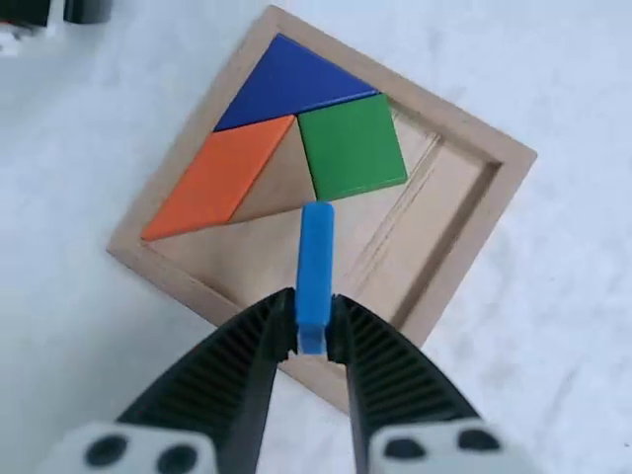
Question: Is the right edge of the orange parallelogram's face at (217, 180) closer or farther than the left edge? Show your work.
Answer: Normal (right, down, forward): x=-0.08, y=-0.11, z=-0.99
Result: closer

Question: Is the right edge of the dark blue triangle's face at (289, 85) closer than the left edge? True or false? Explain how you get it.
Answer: Normal (right, down, forward): x=-0.10, y=-0.14, z=-0.99
Result: true

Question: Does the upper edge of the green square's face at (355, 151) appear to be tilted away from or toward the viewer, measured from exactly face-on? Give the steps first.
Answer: Normal (right, down, forward): x=-0.08, y=-0.10, z=-0.99
Result: away from the viewer

